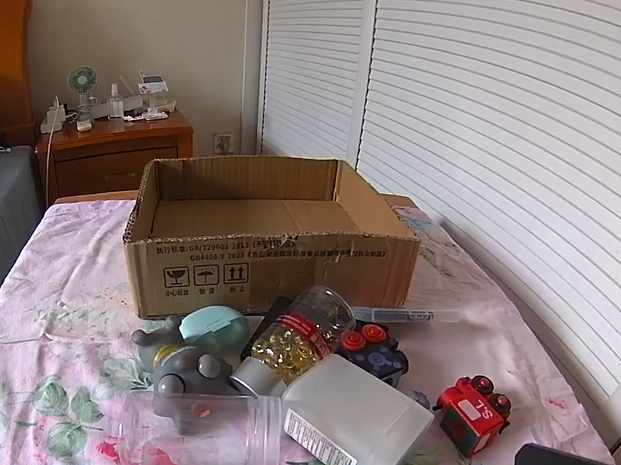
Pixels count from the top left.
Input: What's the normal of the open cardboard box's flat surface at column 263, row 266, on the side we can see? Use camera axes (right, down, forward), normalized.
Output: x=0.25, y=0.44, z=-0.86
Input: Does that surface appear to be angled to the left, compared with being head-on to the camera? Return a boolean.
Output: false
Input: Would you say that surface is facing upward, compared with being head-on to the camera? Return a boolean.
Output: false
